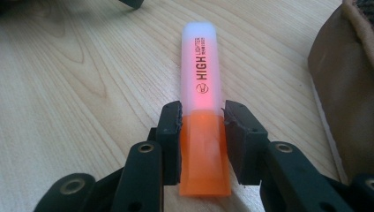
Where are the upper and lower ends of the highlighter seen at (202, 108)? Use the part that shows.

(200, 21) and (204, 195)

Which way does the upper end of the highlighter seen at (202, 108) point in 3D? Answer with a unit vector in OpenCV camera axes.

x=0.02, y=-0.87, z=0.50

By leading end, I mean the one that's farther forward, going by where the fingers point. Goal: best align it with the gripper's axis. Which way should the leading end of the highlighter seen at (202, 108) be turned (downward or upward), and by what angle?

Turn it 42 deg downward

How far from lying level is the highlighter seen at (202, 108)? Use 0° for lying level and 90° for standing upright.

1 deg

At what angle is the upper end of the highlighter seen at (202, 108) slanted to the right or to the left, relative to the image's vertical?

2 deg to the left

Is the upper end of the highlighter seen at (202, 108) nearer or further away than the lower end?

Further away

